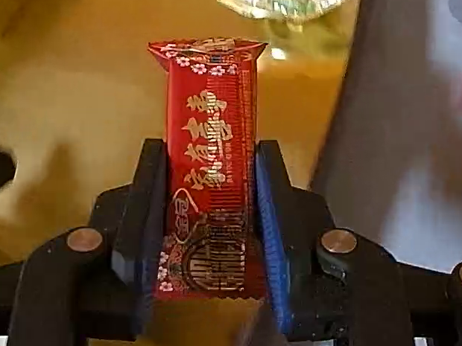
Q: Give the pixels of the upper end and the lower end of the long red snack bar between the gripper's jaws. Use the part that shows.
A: <214, 37> and <207, 299>
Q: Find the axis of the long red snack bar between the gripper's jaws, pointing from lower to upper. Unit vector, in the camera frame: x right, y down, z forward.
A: x=0.01, y=-0.98, z=0.18
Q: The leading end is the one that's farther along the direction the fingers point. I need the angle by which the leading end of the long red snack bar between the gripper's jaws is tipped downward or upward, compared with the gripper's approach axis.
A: 47 degrees upward
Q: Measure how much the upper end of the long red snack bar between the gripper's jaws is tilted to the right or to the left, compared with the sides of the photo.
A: 2 degrees to the right
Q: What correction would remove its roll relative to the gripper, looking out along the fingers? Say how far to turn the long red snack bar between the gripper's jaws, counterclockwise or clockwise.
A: turn it 2 degrees counterclockwise
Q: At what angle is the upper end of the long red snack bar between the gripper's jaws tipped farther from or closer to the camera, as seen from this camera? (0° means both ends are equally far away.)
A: 12 degrees farther from the camera
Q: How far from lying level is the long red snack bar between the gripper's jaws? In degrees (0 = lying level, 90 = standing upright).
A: 8 degrees
